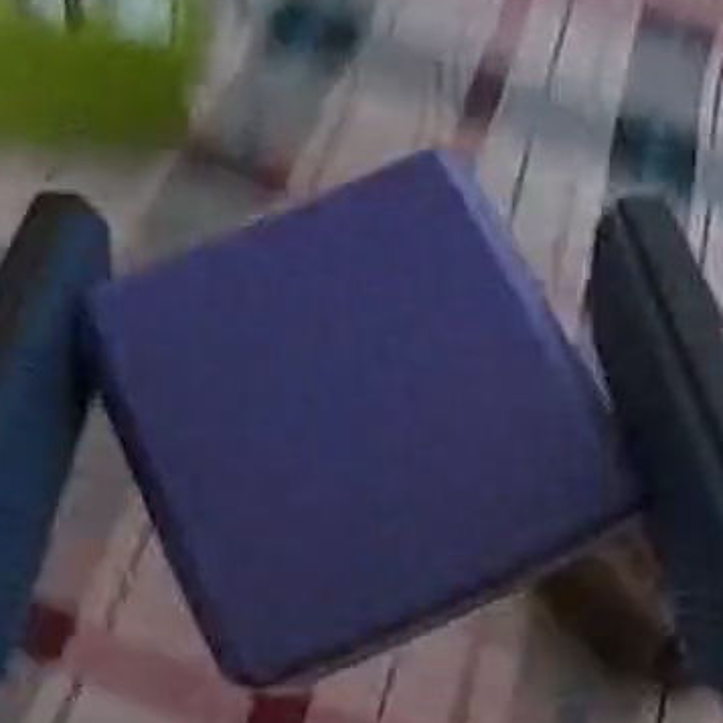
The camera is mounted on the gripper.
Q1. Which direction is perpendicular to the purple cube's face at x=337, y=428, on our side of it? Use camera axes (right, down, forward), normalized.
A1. [-0.03, -0.33, -0.94]

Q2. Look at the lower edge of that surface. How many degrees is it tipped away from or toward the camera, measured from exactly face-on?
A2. 16° toward

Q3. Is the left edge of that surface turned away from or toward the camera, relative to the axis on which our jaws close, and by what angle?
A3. 3° away

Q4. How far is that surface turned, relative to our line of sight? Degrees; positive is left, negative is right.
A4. 3

